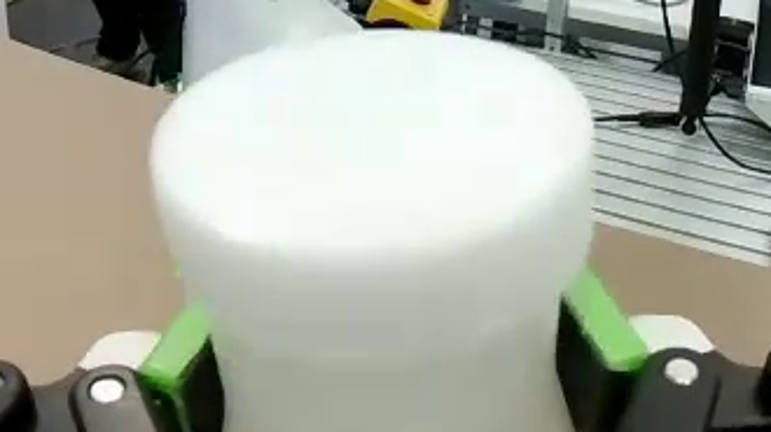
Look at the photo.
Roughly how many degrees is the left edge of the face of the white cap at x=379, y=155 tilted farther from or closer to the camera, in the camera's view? 7° farther
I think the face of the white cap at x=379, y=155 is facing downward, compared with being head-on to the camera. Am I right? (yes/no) no
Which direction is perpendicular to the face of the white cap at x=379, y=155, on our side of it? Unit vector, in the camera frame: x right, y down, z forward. x=-0.06, y=-0.80, z=-0.59
